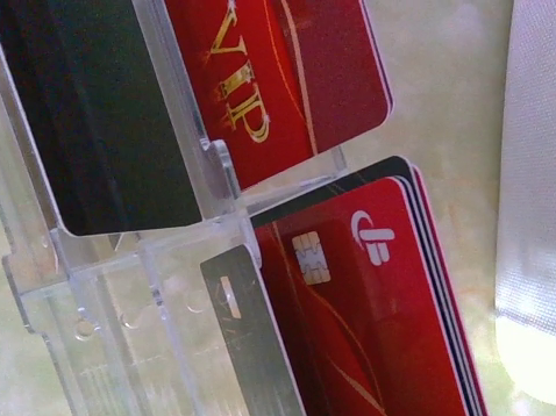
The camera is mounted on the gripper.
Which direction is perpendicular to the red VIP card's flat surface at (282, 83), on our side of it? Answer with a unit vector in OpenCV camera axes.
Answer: (-0.70, 0.15, -0.70)
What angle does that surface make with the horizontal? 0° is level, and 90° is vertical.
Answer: 51 deg.
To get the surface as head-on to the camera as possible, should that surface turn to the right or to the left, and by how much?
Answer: Turn it 44 deg to the right.
